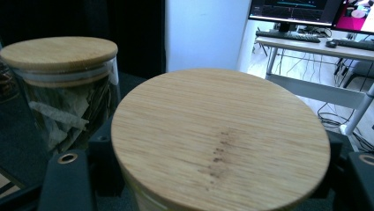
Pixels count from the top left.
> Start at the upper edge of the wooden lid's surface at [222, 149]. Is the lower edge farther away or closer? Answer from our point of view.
closer
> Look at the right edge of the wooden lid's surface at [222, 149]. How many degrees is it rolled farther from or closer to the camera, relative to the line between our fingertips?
farther by 1 deg
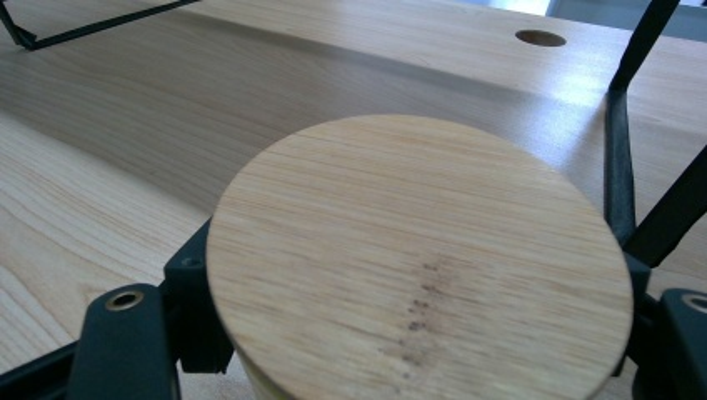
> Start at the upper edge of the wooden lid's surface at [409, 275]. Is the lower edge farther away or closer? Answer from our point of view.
closer
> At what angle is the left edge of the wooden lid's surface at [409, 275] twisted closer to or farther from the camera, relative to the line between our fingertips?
0 deg
